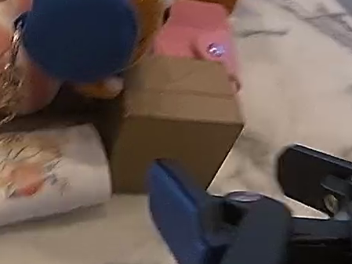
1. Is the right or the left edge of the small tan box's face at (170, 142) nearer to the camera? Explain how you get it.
Normal (right, down, forward): x=0.18, y=0.72, z=-0.67
Result: Left.
